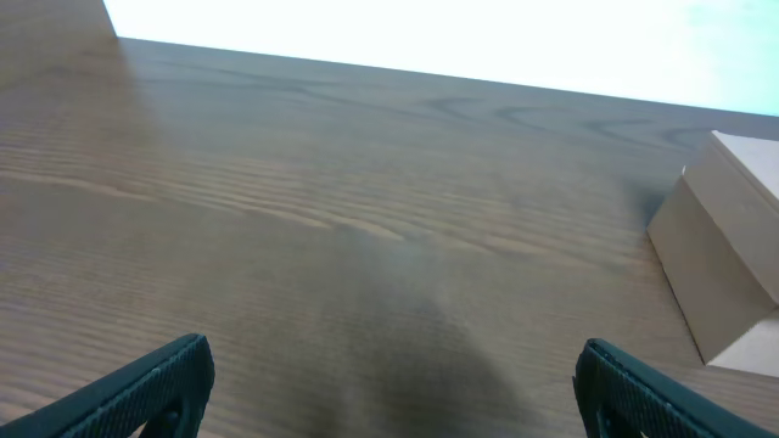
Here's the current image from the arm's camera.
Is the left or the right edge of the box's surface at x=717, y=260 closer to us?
the right edge
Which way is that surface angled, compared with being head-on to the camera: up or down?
up
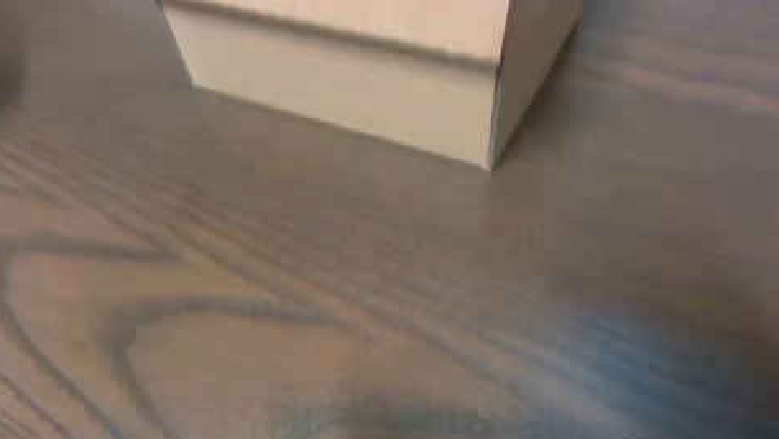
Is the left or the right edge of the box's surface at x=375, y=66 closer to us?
the right edge
